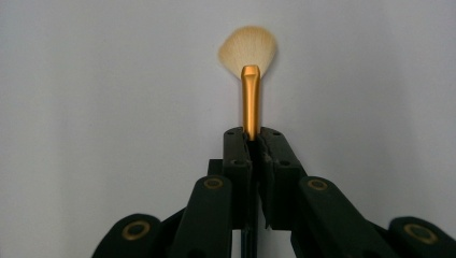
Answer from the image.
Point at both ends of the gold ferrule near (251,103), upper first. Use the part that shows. (251,65) and (251,140)
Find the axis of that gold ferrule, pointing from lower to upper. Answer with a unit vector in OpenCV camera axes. (0.00, -1.00, -0.07)
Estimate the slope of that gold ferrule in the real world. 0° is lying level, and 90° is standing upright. 10 deg.
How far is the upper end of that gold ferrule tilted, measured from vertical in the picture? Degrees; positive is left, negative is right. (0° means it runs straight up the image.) 0
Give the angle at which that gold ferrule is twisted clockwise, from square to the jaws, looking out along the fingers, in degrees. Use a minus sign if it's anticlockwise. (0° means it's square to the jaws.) -1
